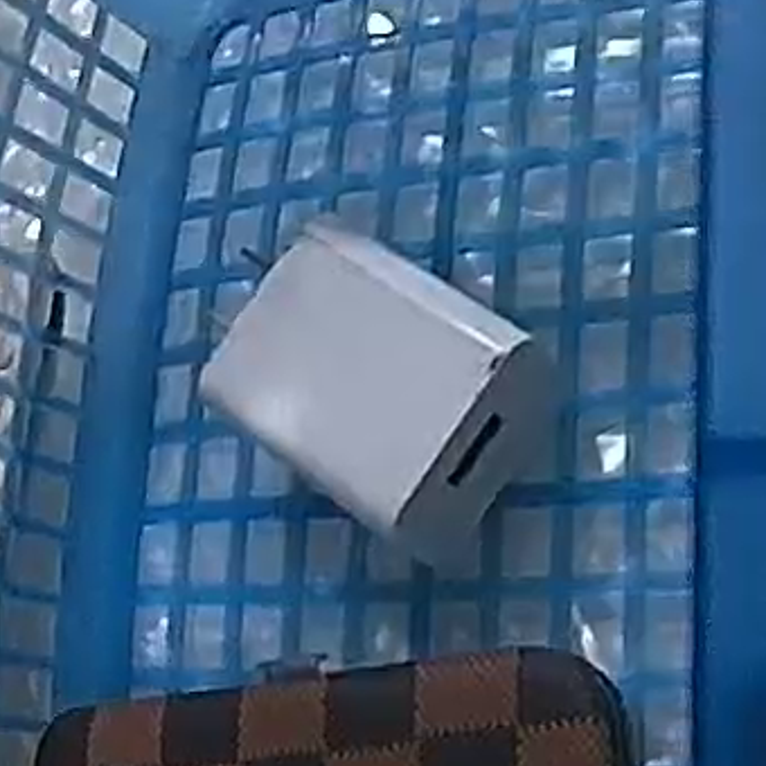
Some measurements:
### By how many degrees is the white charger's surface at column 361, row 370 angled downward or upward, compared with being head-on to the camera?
upward by 21 degrees

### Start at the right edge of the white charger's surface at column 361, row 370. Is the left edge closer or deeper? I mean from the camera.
deeper

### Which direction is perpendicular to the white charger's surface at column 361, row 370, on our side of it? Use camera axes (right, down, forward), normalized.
(-0.43, -0.31, -0.85)

